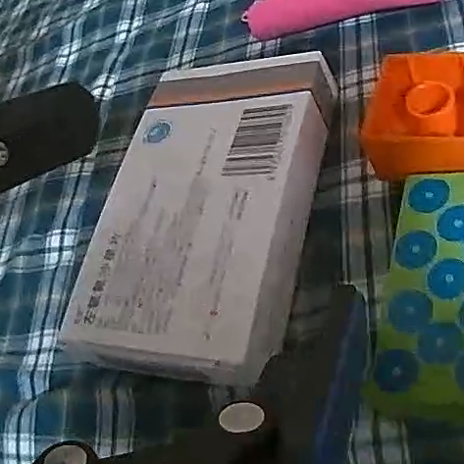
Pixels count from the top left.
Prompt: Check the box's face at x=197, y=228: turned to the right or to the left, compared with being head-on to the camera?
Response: To the left.

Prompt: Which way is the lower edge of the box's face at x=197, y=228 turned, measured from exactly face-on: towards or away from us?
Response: Towards us.

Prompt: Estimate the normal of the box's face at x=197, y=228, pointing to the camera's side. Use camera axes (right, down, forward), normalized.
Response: (-0.45, -0.51, -0.73)

